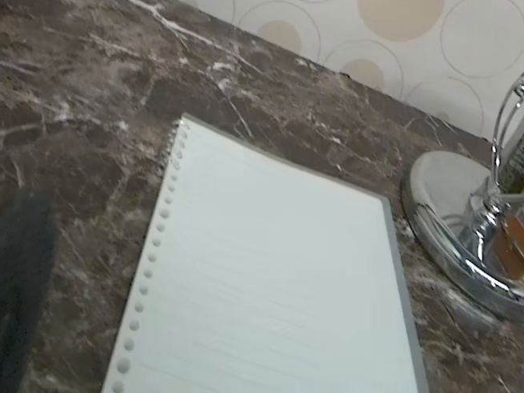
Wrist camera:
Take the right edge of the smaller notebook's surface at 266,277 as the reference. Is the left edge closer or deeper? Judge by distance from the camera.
Closer
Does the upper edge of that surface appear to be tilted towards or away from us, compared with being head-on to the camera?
Away from us
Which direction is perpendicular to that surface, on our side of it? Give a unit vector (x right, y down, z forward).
x=0.41, y=-0.64, z=-0.65
